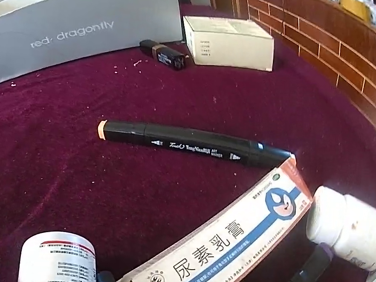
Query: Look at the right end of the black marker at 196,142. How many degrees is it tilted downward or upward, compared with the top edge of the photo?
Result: 10 degrees down
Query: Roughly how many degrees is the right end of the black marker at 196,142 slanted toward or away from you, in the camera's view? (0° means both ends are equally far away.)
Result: 5 degrees toward
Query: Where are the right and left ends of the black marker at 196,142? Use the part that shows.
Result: 292,165 and 97,129
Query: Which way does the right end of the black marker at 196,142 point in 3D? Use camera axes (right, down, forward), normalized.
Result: x=0.99, y=0.13, z=-0.10
